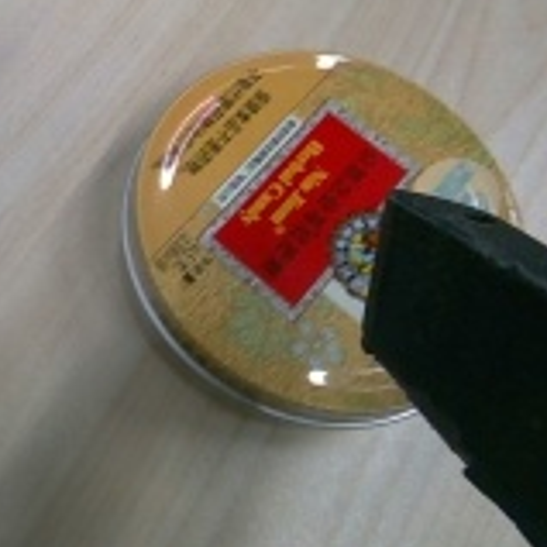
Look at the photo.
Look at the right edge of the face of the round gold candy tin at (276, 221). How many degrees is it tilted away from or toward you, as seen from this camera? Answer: Away by 19°
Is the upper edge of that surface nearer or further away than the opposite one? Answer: Further away
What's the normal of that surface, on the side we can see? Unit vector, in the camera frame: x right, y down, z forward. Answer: (0.30, -0.29, -0.91)
